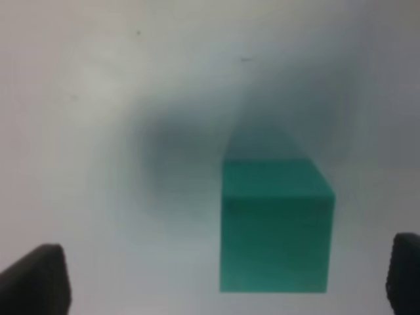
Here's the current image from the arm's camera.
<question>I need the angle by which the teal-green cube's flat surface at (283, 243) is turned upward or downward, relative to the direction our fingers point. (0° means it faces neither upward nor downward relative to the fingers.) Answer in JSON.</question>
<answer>{"direction": "up", "degrees": 11}</answer>
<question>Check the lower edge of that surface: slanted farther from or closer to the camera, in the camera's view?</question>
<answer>farther</answer>
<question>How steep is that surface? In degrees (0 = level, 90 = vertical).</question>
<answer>4°</answer>
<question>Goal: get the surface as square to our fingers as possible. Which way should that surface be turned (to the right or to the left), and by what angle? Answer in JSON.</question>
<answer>{"turn": "right", "degrees": 1}</answer>
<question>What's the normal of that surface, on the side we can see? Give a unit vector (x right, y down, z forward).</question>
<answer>[0.01, 0.20, -0.98]</answer>
